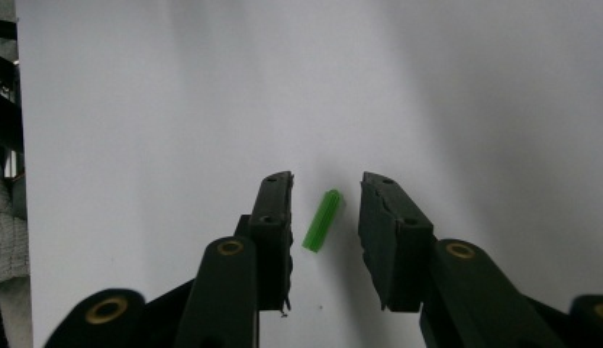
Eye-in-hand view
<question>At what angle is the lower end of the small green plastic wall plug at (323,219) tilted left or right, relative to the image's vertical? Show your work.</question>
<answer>Ends: lower (309,250); upper (336,189)
Result: 25° left.</answer>
